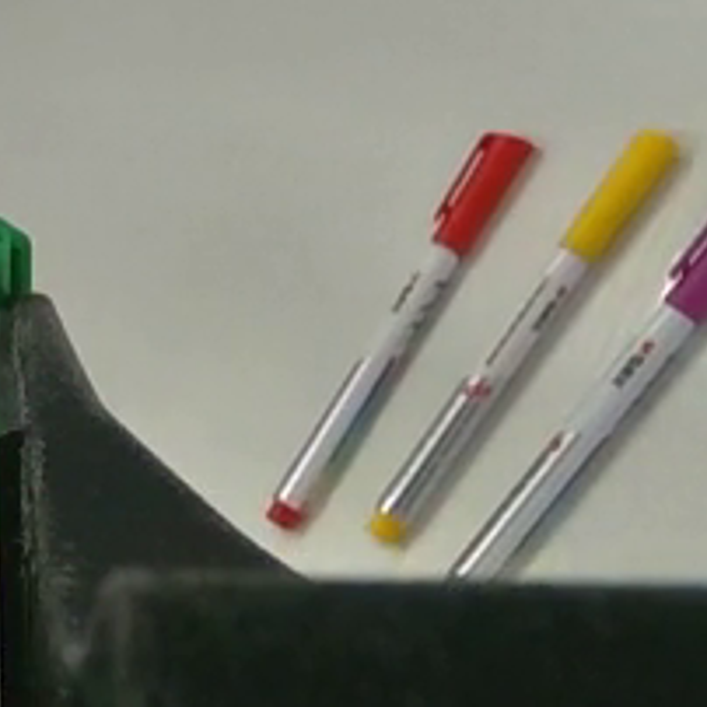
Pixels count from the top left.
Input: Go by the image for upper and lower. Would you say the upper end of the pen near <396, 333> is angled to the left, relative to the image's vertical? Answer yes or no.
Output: No.
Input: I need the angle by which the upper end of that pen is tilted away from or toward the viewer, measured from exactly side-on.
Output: Away by 3 degrees.
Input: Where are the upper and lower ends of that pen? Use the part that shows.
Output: <514, 135> and <279, 527>
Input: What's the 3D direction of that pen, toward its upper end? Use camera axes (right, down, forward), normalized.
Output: (0.51, -0.86, 0.02)
